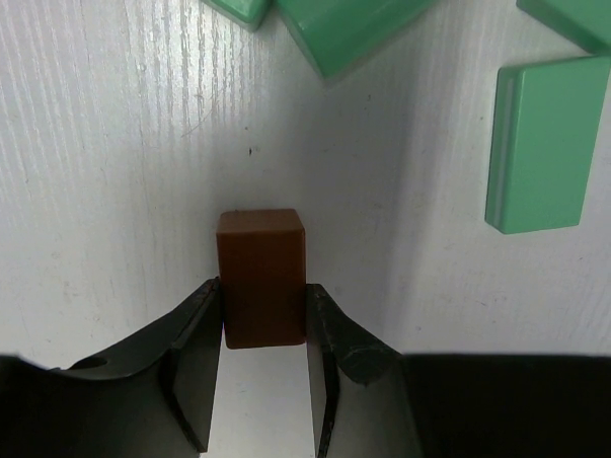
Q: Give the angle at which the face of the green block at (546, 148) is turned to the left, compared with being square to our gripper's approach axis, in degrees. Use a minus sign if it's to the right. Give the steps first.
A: Normal (right, down, forward): (0.07, 0.37, -0.93)
Fingers: (-0.04, -0.74, 0.67)
Result: -1
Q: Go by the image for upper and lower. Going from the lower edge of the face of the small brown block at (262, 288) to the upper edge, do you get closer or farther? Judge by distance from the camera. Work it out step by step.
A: Normal (right, down, forward): (0.08, 0.30, -0.95)
Result: closer
